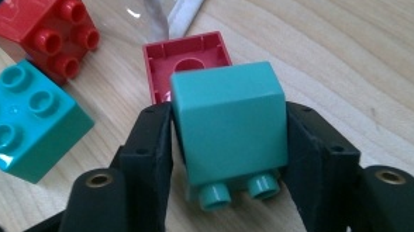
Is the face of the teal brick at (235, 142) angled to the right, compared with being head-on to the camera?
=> Yes
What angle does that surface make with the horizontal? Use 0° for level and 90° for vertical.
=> 35 degrees
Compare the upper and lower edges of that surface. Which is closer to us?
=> Upper
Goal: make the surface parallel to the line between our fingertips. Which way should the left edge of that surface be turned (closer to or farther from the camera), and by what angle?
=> Turn it farther from the camera by 10 degrees
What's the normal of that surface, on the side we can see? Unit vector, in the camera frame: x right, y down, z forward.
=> x=0.20, y=0.15, z=-0.97
